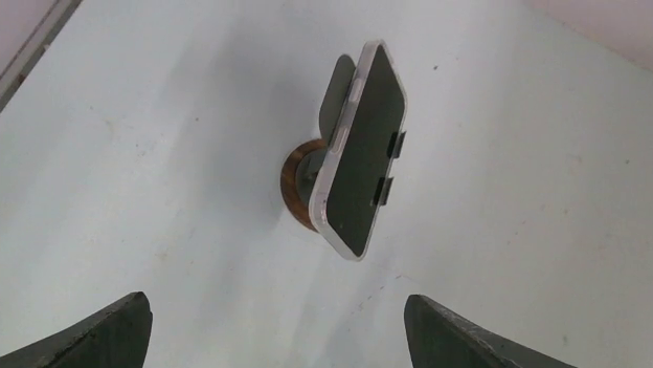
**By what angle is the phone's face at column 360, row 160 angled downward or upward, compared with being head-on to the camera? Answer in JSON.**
{"direction": "none", "degrees": 0}

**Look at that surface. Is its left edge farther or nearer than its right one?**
Nearer.

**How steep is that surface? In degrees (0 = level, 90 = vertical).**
46°.

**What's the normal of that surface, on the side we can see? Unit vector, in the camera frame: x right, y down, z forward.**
(0.87, 0.02, -0.50)

